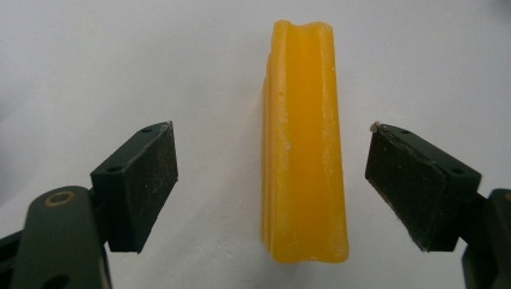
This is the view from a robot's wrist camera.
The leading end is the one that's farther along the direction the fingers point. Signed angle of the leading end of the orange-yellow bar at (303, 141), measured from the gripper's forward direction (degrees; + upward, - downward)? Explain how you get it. Ends: upper (300, 19); lower (305, 262)
Axis, lower to upper (right, down, forward): [0.03, -0.97, 0.26]
Fingers: [0.00, -0.30, 0.95]
Result: 58
